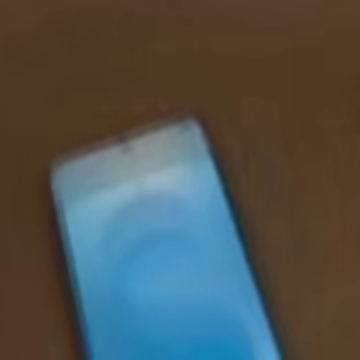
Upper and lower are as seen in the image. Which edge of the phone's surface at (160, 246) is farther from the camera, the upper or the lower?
Upper
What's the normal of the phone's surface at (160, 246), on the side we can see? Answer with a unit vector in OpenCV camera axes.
x=-0.10, y=-0.35, z=-0.93
